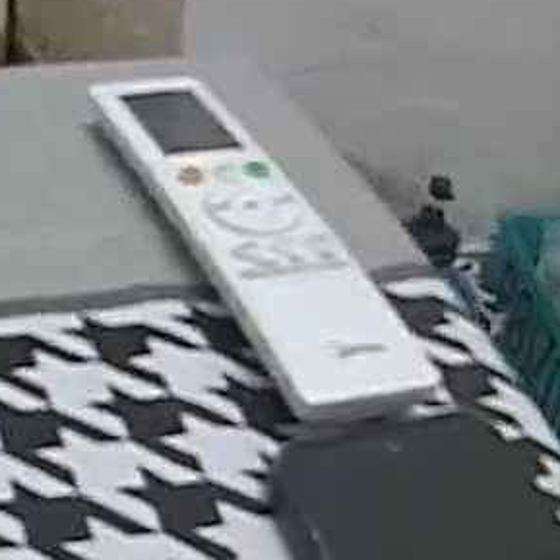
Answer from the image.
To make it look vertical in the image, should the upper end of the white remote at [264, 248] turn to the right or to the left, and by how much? Turn it right by 37 degrees.
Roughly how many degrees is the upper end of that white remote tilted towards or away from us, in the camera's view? Away by 48 degrees.
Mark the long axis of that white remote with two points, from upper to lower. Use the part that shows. [114, 65] and [399, 442]
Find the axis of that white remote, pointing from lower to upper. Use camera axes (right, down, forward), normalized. x=-0.44, y=-0.56, z=0.70
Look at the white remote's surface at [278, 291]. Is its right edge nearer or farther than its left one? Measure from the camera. Farther.
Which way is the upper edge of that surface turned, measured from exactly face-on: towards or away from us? Away.
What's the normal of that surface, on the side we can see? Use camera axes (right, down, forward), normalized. x=0.16, y=-0.82, z=-0.55
